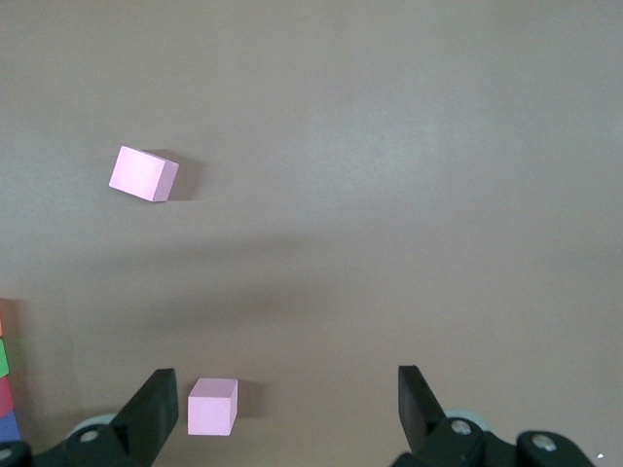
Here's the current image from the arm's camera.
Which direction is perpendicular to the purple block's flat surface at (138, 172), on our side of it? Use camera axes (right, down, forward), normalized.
(0.01, 0.10, -1.00)
